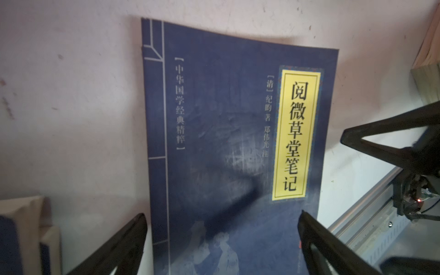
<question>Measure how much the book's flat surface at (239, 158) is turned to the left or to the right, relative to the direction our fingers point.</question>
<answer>Right by 18°.</answer>
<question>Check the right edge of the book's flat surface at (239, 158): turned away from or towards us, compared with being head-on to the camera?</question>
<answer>Away.</answer>
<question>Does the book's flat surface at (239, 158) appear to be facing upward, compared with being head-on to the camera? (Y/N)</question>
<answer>N</answer>
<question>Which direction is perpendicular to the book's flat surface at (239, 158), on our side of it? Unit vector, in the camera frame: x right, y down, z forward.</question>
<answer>(0.30, 0.20, -0.93)</answer>
